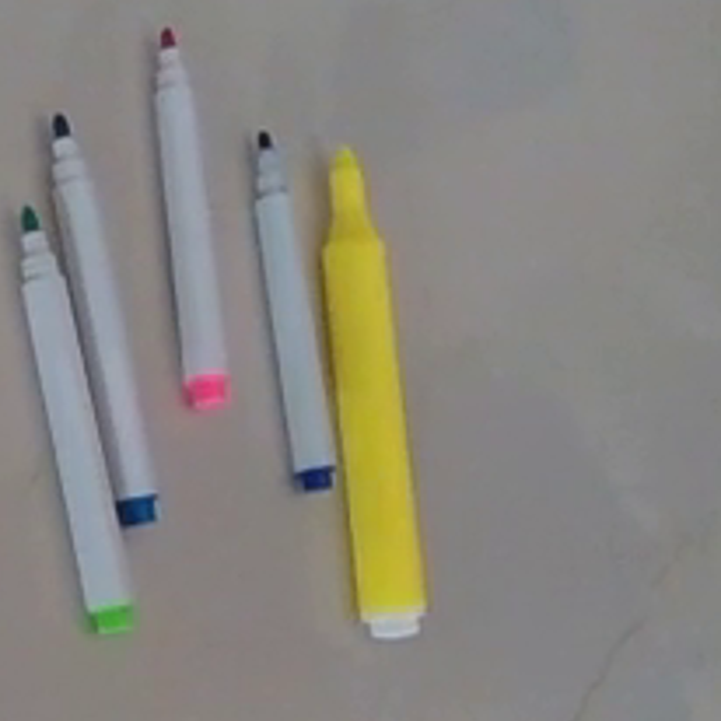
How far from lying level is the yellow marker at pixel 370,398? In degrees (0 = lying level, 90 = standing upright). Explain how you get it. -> Ends: upper 339,149; lower 398,637
Axis, lower to upper (right, down, forward): (-0.13, -0.96, 0.23)
Up: (0.79, -0.24, -0.57)
Result: 0 deg
